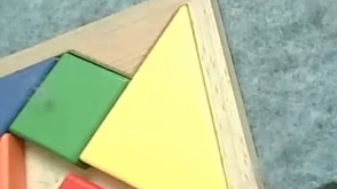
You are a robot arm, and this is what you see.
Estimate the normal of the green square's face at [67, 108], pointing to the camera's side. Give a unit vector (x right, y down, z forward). (-0.50, -0.42, -0.76)
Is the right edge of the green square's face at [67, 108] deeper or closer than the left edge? closer
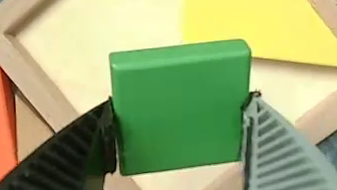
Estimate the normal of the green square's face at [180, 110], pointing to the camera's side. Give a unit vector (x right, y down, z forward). (0.14, 0.49, -0.86)
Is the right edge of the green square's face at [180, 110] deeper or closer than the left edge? deeper
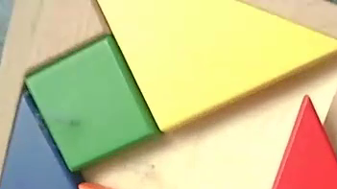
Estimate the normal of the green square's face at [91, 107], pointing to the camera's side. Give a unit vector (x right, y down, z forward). (-0.38, -0.07, -0.92)
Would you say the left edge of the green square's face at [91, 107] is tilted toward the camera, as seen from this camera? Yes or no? no
